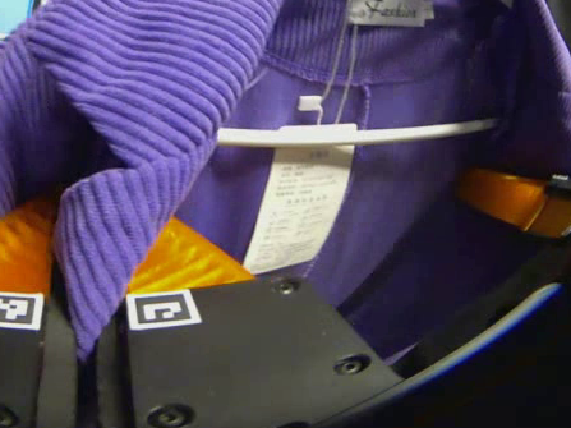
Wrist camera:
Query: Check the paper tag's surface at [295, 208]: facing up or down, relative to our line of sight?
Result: Down.
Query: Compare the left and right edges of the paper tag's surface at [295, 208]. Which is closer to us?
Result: The left edge.
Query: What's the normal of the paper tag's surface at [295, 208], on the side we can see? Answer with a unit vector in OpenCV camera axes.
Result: [0.51, 0.39, -0.76]
